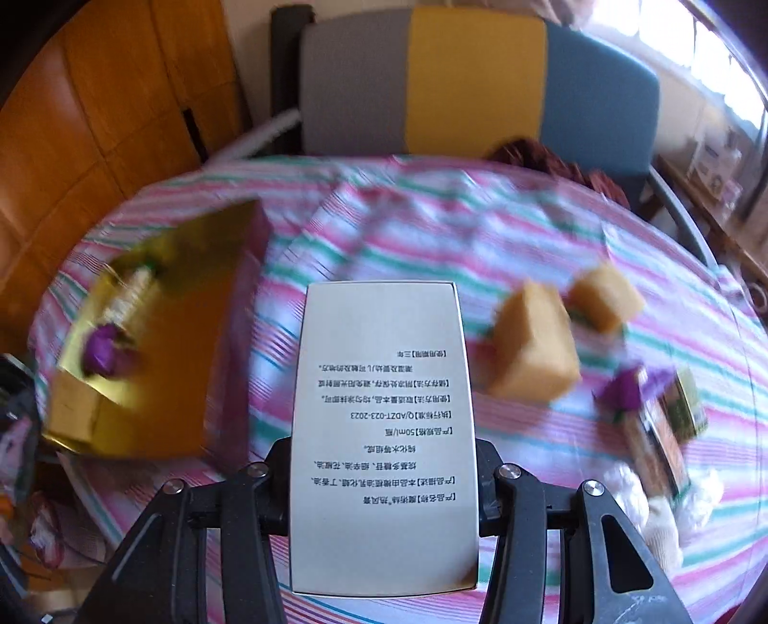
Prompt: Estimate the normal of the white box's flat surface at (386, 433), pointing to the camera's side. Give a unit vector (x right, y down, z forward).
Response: [0.01, -0.52, -0.86]

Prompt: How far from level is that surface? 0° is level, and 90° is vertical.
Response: 6 degrees.

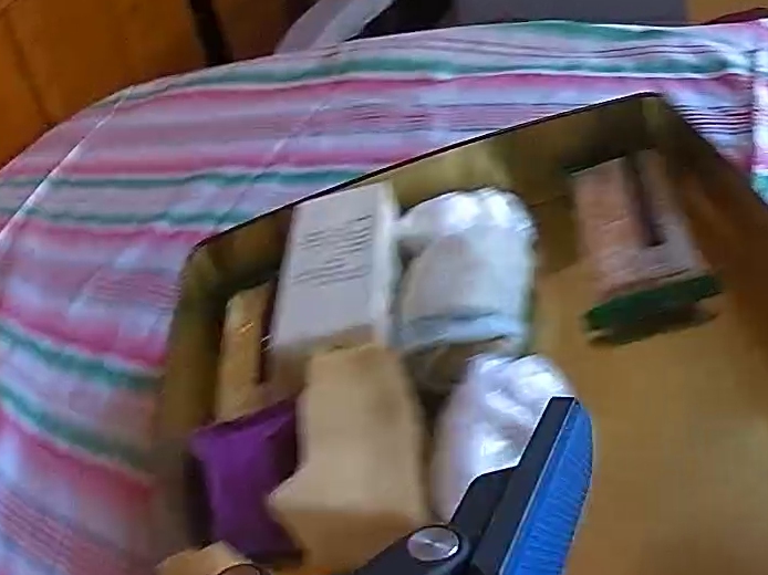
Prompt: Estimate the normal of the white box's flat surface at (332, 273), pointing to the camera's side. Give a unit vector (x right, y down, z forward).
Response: [-0.32, -0.69, -0.65]

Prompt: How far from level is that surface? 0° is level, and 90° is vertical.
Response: 2 degrees.

